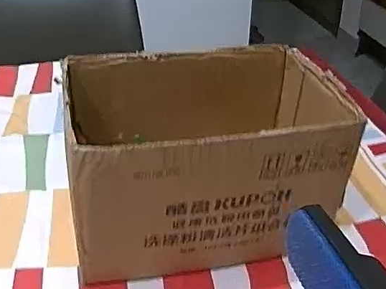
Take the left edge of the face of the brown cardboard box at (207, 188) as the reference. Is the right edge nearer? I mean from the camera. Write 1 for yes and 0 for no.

0

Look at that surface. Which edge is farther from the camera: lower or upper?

Lower

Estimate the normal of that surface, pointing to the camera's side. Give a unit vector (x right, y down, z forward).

(0.25, 0.59, -0.77)

